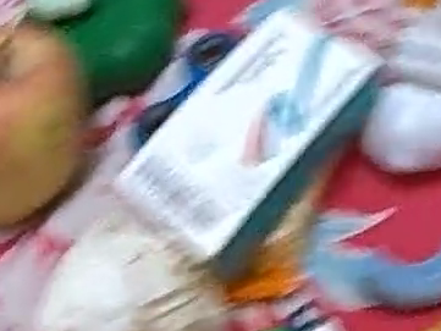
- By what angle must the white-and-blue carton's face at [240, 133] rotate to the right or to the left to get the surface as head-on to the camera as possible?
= turn it 18° to the right
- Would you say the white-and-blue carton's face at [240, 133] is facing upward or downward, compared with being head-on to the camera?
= upward
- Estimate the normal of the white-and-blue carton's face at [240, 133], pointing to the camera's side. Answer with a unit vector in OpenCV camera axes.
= (-0.28, -0.51, -0.81)
